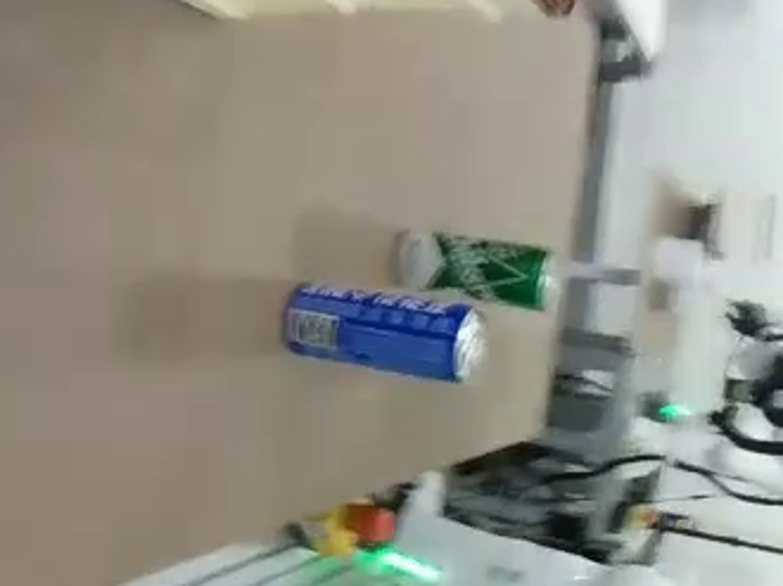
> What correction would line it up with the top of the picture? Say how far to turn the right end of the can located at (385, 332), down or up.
turn it 11° up
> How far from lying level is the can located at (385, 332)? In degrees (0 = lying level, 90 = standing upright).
88°
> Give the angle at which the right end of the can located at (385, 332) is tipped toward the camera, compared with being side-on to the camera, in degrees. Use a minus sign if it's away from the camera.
26
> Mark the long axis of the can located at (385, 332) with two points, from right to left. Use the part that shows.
(483, 352) and (287, 314)
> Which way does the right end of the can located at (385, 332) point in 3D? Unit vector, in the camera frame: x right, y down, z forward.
x=0.89, y=0.16, z=-0.43
